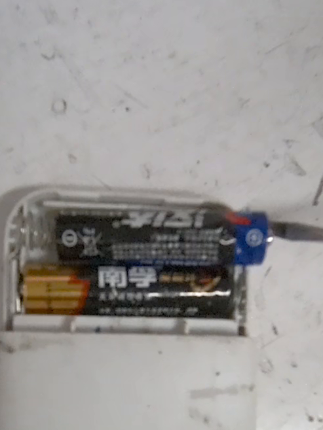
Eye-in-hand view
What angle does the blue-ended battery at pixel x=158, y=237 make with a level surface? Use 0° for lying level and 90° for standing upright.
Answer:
5°.
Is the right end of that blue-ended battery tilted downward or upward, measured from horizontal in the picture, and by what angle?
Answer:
Down by 1°.
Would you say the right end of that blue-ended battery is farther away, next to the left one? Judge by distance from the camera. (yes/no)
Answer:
Yes.
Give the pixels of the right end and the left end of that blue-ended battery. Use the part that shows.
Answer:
x=269, y=239 and x=52, y=235
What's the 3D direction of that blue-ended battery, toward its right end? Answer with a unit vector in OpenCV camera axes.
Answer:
(0.99, 0.03, 0.14)
